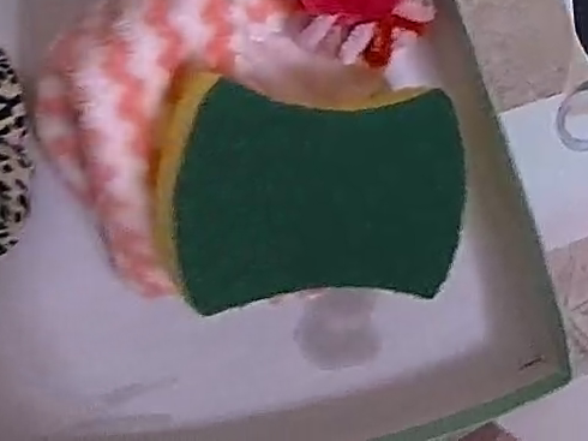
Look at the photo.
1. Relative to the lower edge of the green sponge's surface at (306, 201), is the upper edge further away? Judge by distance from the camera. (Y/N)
N
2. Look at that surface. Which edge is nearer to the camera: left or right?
left
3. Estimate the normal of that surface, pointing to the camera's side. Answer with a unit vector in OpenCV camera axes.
(0.40, 0.19, -0.90)
